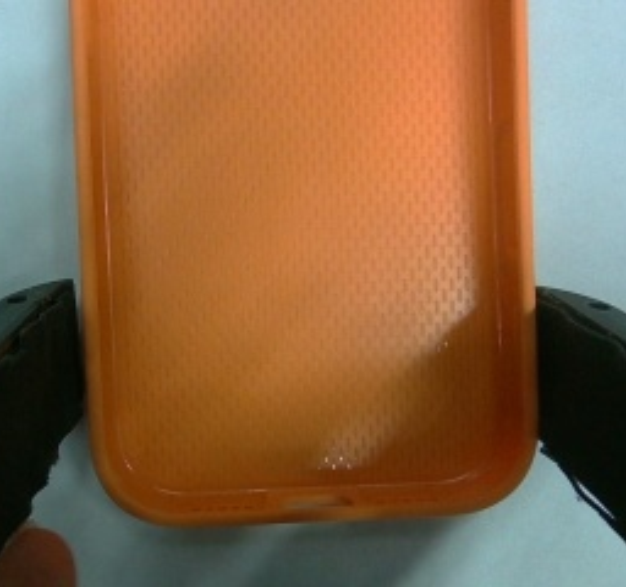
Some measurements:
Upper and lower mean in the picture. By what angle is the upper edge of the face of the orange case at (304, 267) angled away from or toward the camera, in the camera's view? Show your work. Normal (right, down, forward): (0.10, 0.00, -0.99)
Result: 3° away
